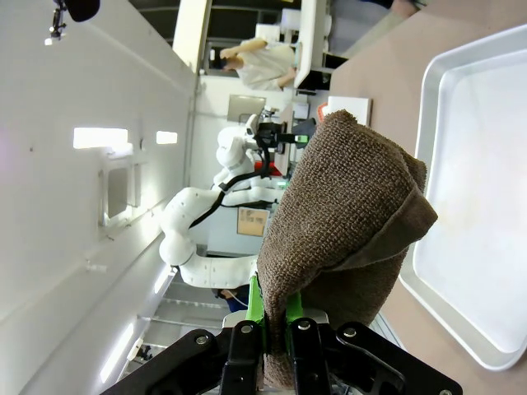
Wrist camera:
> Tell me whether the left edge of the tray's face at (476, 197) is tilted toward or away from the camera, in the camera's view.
Away from the camera
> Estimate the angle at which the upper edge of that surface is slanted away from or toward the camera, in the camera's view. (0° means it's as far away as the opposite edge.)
8 degrees away from the camera
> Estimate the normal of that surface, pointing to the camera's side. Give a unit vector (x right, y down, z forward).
x=-0.99, y=-0.09, z=-0.07
